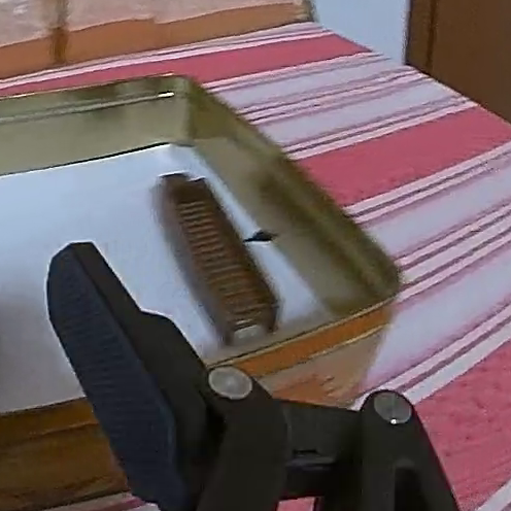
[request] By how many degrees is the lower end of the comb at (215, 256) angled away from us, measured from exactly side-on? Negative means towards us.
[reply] -44
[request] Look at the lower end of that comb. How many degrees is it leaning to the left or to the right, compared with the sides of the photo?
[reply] To the right by 26°
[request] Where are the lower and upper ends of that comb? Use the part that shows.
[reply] (255, 342) and (170, 171)
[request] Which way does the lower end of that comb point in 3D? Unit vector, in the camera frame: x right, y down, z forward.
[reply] [0.40, 0.64, -0.66]
